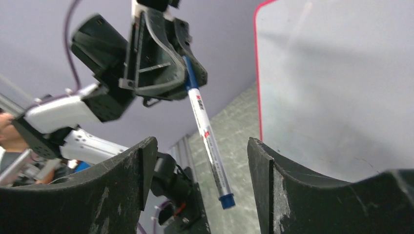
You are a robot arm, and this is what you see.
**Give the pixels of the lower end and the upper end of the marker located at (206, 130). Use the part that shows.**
(229, 207) and (183, 56)

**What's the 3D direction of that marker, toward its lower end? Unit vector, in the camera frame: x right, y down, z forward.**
(0.26, 0.81, -0.53)

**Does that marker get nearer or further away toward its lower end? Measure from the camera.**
nearer

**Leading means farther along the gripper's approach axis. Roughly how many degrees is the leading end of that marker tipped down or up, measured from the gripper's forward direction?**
7° up

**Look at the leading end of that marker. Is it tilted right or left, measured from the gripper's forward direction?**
left

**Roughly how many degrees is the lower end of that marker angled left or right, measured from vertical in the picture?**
17° right

